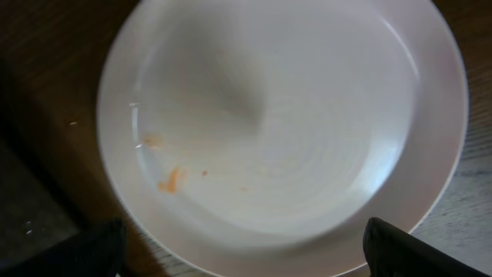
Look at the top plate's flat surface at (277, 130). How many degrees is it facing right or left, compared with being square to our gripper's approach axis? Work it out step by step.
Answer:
Normal (right, down, forward): x=-0.05, y=0.33, z=-0.94
Fingers: x=0.00, y=-0.42, z=0.91
Result: Left by 3°.
